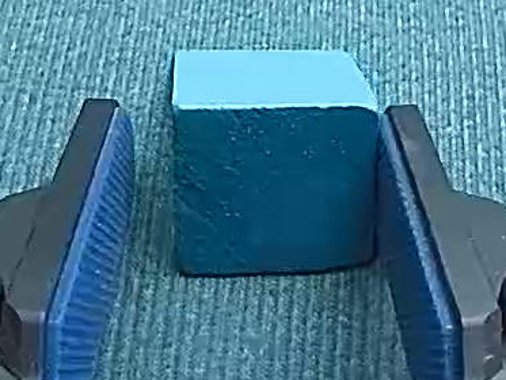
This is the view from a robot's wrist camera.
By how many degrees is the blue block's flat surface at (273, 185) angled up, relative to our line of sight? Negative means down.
-31
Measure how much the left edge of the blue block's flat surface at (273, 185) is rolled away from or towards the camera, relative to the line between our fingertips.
Towards by 4°.
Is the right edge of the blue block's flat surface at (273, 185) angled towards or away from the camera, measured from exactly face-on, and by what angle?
Away by 7°.
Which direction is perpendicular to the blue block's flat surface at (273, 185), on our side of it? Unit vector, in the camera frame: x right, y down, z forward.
x=0.08, y=0.51, z=-0.85
